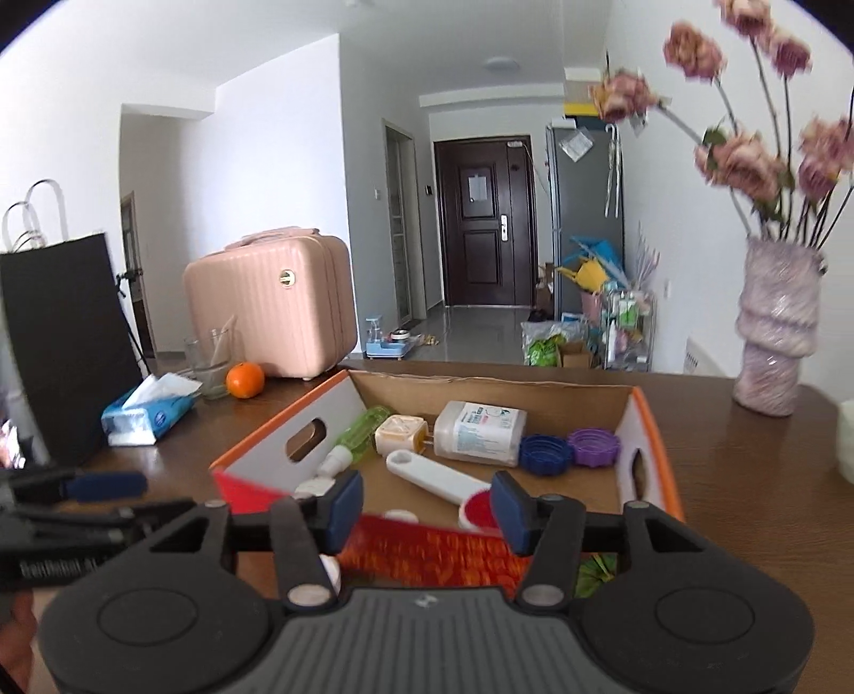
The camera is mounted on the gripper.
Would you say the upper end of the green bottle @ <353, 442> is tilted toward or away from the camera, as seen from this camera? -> Away.
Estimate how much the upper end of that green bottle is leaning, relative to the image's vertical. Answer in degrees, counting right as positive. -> 39
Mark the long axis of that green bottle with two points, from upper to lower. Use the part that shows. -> <383, 404> and <322, 480>
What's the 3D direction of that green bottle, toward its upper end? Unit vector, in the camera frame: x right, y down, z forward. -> (0.32, -0.37, 0.87)
